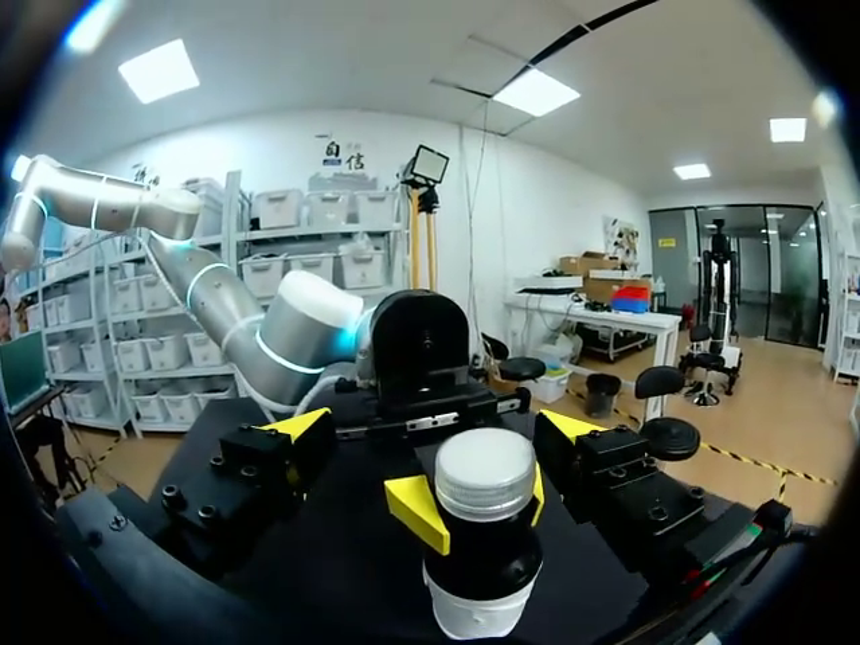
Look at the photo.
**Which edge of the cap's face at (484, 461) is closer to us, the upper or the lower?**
the lower edge

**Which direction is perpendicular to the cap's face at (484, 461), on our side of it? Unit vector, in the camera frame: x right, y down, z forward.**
[-0.12, -0.94, -0.31]

